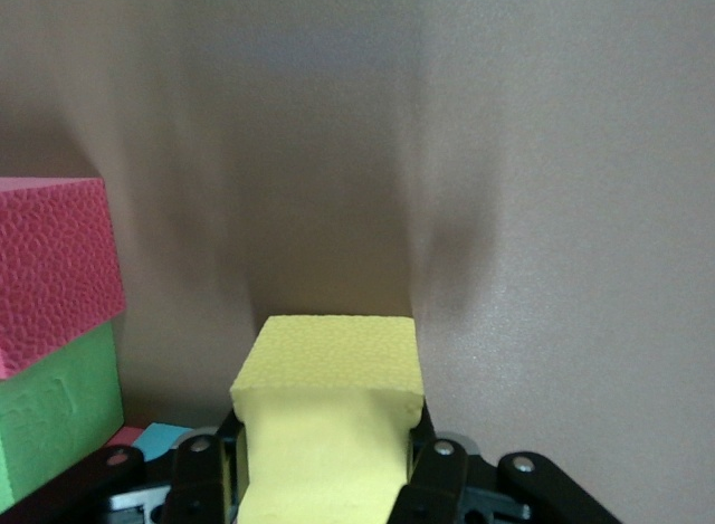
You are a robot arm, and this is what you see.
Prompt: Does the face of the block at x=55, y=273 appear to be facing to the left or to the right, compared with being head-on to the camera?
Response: Right

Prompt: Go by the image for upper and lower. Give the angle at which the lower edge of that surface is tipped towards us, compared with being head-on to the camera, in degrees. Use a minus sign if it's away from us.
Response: -2

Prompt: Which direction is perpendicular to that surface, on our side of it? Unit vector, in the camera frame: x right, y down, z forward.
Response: x=0.99, y=0.02, z=-0.14

